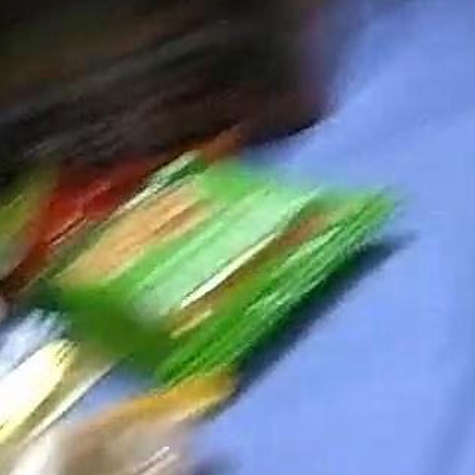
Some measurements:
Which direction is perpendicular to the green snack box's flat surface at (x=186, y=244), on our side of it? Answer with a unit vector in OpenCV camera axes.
[-0.29, -0.79, -0.54]
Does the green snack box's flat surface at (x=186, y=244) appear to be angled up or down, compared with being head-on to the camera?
Up
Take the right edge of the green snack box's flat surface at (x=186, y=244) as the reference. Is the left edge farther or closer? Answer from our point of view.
Farther
